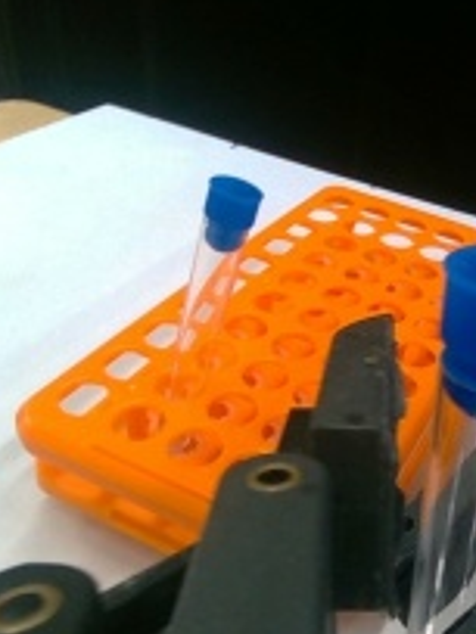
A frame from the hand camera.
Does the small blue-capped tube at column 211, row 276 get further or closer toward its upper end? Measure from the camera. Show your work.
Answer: Ends: upper column 241, row 179; lower column 181, row 372
Axis, lower to upper (right, down, forward): [0.26, -0.74, -0.62]
Result: Closer.
